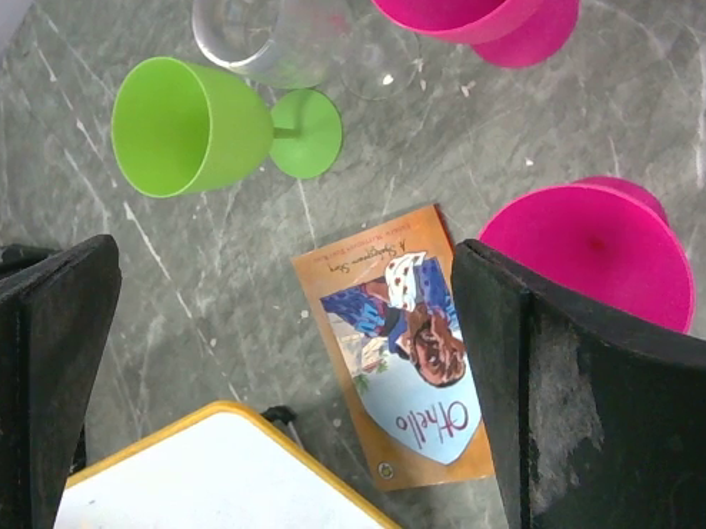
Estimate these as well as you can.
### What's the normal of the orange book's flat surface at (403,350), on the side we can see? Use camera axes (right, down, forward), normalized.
x=-0.40, y=0.18, z=-0.90

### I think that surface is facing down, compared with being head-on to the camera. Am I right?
yes

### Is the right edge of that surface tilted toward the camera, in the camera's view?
yes

